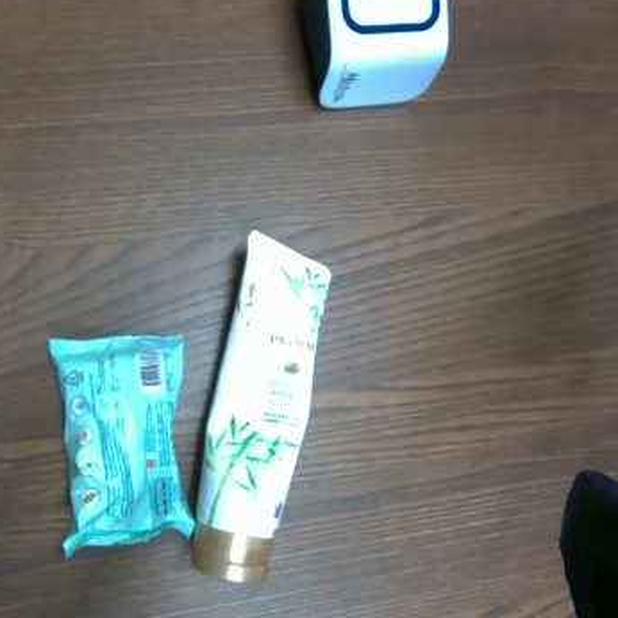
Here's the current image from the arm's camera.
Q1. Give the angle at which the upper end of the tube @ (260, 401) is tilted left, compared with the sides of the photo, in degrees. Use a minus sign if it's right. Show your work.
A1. Ends: upper (290, 238); lower (226, 579)
Result: -11

